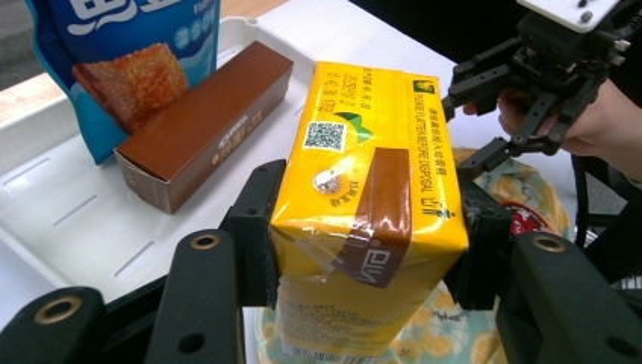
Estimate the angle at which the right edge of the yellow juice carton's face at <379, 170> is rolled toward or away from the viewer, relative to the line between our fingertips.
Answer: Away from the viewer by 5 deg
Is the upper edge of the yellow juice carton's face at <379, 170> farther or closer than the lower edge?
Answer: Farther
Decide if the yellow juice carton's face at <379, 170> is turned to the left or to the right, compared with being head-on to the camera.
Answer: To the right
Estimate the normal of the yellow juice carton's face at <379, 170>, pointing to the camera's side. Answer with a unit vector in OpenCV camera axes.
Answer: (0.08, -0.60, -0.80)
